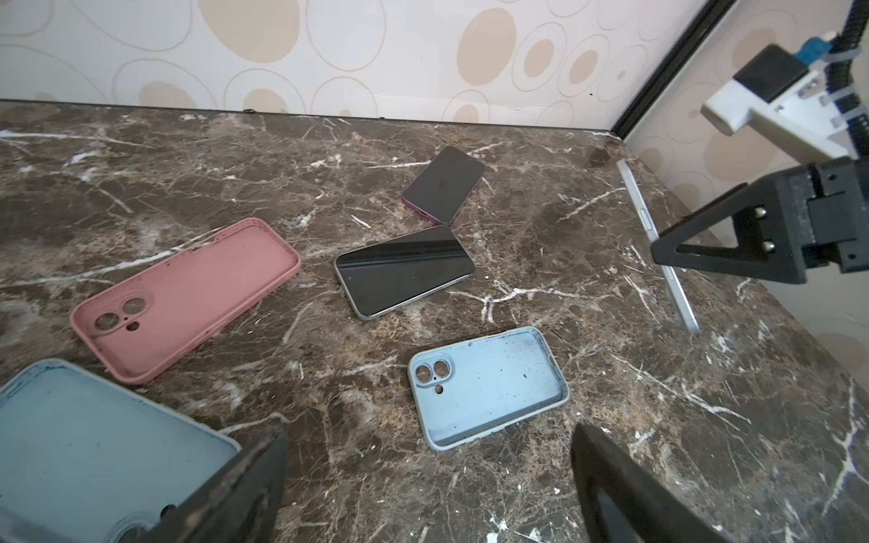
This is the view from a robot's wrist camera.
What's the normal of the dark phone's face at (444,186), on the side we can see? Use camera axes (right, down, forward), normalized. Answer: (0.27, -0.55, -0.79)
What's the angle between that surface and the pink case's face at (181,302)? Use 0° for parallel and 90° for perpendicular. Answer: 1 degree
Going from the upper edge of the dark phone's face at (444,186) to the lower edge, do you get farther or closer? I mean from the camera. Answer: closer
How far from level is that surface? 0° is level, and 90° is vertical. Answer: 1 degree
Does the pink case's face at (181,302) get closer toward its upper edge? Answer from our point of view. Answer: no
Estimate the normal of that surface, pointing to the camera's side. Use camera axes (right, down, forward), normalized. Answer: (0.29, -0.56, -0.78)
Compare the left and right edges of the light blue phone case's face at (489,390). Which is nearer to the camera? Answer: left
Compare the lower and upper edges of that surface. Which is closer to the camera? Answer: lower
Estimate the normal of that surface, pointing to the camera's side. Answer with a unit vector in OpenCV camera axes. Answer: (0.27, -0.56, -0.78)
